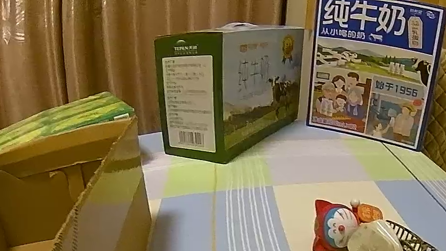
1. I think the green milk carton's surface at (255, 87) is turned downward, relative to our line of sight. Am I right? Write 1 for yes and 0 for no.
1
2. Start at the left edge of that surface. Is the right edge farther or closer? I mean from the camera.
farther
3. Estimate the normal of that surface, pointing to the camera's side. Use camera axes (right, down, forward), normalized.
[0.83, 0.12, -0.55]
